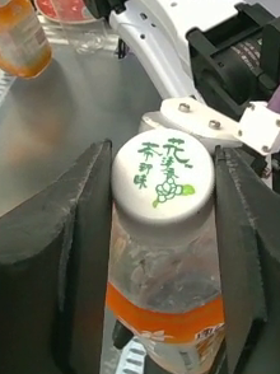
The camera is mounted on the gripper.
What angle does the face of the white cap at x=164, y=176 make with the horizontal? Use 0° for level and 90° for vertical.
7°
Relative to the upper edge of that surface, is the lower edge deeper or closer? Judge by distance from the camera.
closer
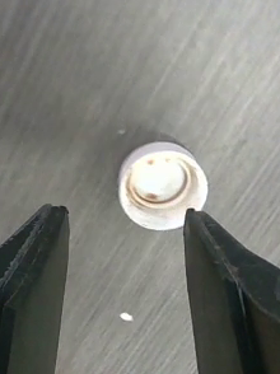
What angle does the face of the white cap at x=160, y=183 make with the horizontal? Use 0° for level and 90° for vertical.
5°
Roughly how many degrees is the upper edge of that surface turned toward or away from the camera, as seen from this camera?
toward by 28°
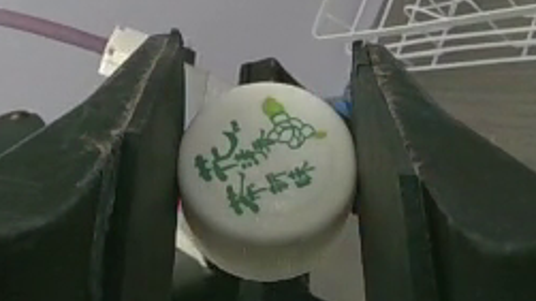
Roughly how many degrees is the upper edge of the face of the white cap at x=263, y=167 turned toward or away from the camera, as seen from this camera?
away by 29°
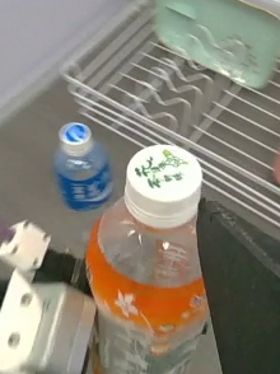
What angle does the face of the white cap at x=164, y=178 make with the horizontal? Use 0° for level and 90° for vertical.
8°
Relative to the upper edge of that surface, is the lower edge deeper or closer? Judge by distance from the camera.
closer
